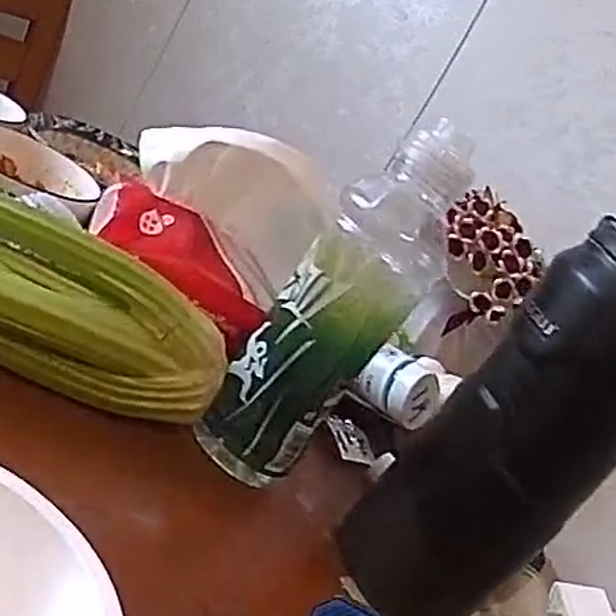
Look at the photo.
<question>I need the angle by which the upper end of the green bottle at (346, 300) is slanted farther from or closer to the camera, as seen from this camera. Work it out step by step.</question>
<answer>Ends: upper (460, 131); lower (219, 464)
Axis, lower to upper (right, down, forward): x=0.61, y=-0.78, z=-0.15
Result: Closer by 7 degrees</answer>
